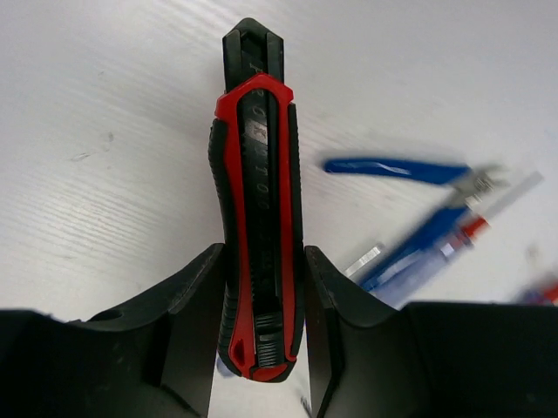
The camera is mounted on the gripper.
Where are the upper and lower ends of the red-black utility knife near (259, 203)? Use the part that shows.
(248, 18) and (269, 381)
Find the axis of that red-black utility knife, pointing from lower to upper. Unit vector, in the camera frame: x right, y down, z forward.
[-0.04, -0.96, -0.29]
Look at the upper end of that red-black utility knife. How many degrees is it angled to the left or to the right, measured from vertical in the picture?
3 degrees to the left
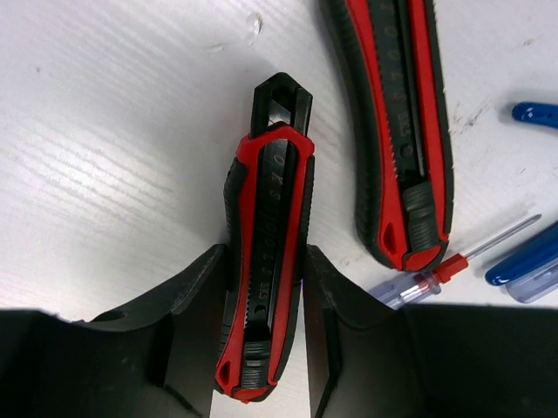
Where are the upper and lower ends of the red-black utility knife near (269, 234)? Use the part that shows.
(286, 73) and (250, 403)
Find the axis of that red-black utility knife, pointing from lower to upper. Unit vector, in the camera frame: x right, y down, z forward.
[0.11, -0.92, -0.38]
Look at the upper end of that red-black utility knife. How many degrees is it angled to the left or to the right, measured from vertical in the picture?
6 degrees to the right
